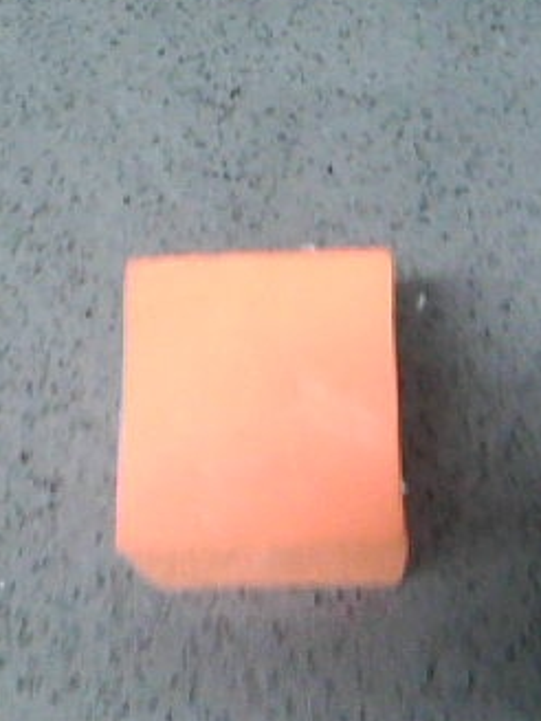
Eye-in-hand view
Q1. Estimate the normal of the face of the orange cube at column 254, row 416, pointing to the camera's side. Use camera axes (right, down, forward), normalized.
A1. [-0.06, -0.33, -0.94]

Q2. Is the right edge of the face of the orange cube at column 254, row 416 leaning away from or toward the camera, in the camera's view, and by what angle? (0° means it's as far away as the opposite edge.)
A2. 4° toward the camera

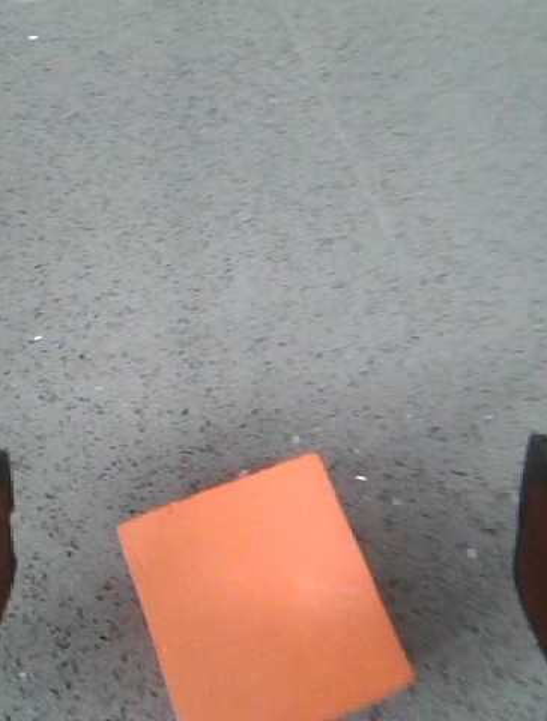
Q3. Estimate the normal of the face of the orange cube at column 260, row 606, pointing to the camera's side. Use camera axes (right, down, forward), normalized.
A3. [0.10, -0.49, -0.87]

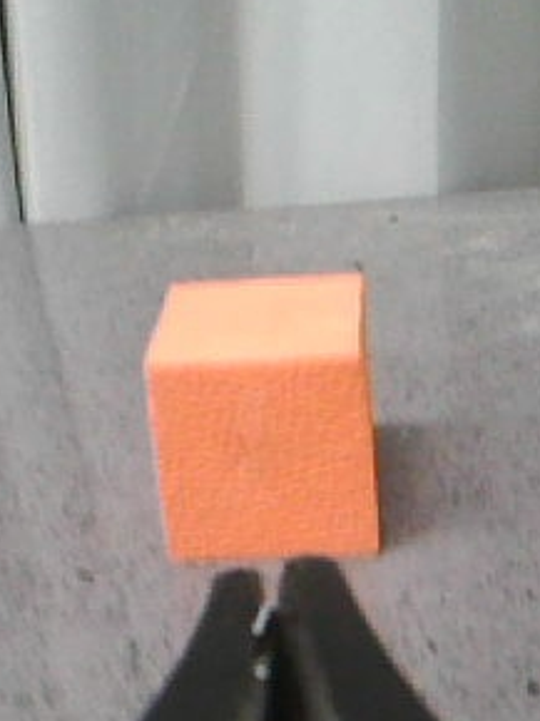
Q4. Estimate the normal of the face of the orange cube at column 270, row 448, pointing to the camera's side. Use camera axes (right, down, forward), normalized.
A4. [-0.05, 0.41, -0.91]

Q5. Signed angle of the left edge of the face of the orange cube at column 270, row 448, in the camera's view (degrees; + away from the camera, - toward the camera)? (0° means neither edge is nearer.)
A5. 3

